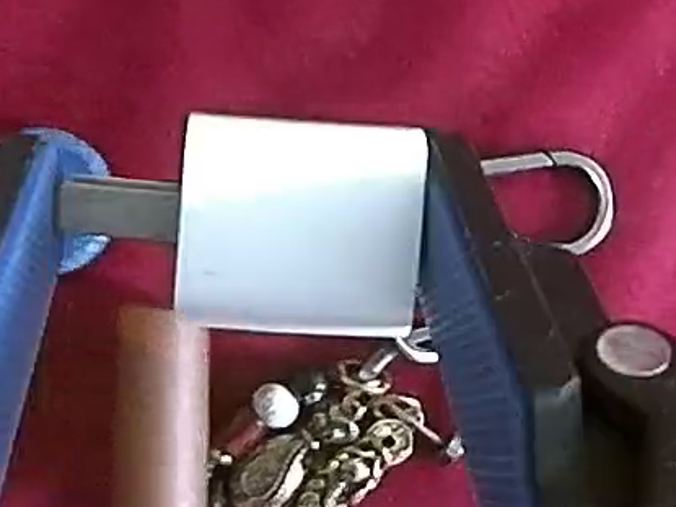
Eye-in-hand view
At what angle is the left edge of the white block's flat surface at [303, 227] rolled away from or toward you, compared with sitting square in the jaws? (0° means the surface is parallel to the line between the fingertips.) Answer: away by 2°
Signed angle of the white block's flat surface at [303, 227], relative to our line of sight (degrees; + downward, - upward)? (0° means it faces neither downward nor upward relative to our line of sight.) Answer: 10
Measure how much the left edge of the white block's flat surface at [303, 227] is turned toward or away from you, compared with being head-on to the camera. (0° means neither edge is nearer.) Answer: toward by 1°
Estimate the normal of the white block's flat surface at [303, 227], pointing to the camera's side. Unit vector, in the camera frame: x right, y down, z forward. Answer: x=0.06, y=0.21, z=-0.98
